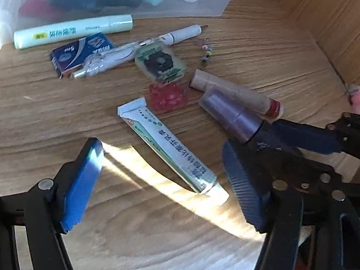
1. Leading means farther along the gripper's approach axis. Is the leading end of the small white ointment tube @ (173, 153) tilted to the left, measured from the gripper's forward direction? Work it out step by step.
Ends: left (124, 102); right (225, 201)
Axis, right to left (right, down, forward): (-0.71, -0.69, 0.12)
Fingers: (-0.08, -0.47, 0.88)
Result: yes
